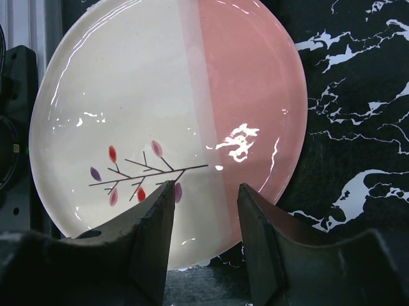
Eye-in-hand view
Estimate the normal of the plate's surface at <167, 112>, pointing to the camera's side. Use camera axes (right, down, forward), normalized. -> x=-0.29, y=-0.14, z=-0.95
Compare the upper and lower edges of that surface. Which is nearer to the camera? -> lower
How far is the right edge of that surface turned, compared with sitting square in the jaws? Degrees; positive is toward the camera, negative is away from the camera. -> 16
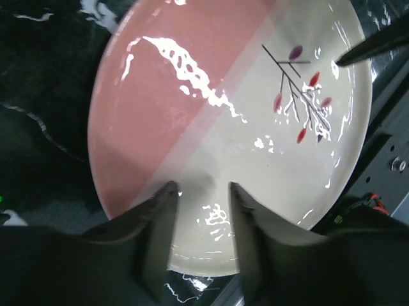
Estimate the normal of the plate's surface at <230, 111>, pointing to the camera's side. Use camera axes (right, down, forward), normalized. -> x=0.42, y=0.28, z=-0.86
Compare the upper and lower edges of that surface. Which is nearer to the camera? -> upper
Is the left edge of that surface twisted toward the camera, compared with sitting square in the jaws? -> yes
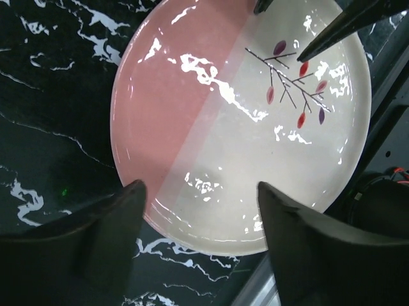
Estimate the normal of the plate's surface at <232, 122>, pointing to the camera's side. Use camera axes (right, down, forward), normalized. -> x=0.30, y=0.23, z=-0.93
